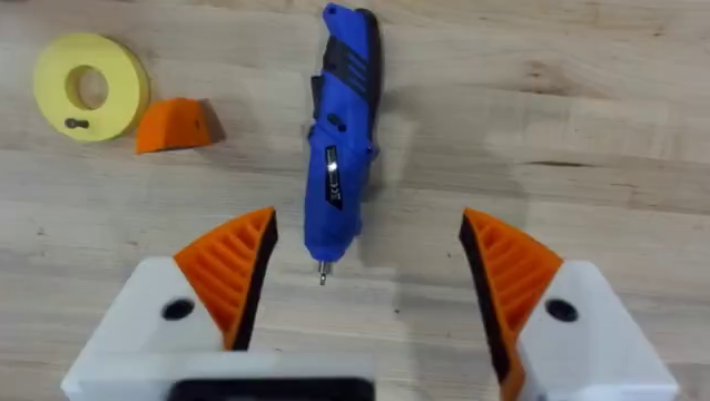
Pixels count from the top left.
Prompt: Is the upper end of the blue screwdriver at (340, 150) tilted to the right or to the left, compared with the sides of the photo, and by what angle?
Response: Right by 8 deg

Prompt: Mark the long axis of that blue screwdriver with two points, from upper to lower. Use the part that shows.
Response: (359, 7) and (322, 284)

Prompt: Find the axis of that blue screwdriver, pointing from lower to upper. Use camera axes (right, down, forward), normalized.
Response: [0.14, -0.98, -0.13]

